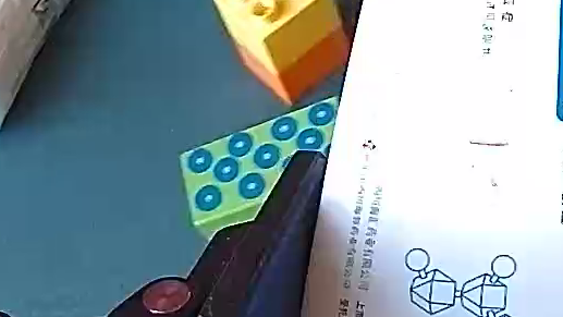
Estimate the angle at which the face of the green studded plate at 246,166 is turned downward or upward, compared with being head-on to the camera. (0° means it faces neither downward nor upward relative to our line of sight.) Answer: 31° upward
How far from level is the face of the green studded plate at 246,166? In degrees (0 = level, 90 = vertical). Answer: 1°
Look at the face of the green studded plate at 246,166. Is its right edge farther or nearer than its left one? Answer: nearer
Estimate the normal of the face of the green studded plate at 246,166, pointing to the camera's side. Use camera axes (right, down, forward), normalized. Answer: [-0.29, -0.49, -0.82]
